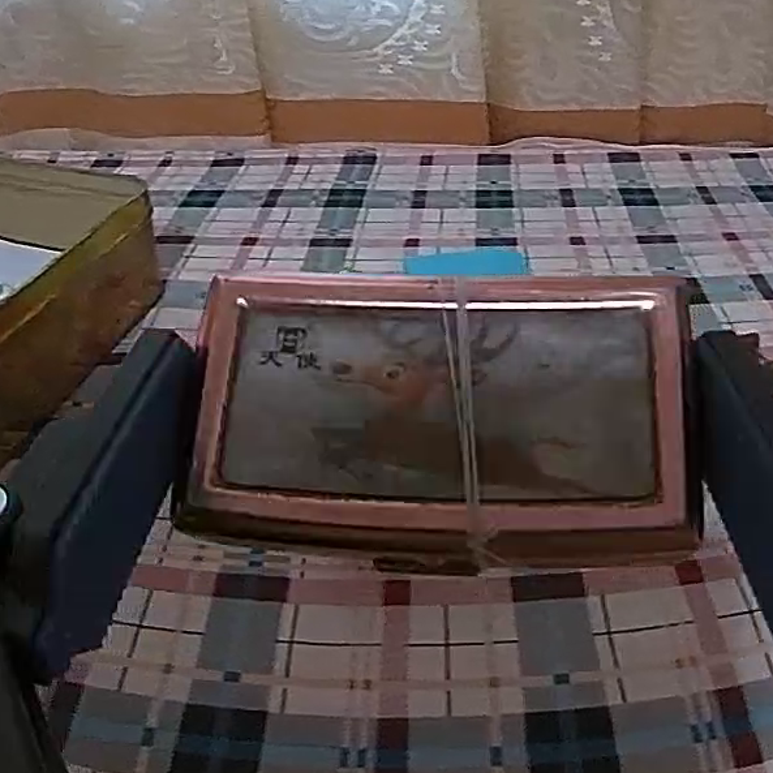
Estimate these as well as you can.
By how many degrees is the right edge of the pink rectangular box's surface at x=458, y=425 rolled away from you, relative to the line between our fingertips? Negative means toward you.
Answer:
-5
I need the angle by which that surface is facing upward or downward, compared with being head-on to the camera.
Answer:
up by 16 degrees
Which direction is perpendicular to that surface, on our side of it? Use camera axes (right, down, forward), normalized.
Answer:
[-0.14, -0.32, -0.94]
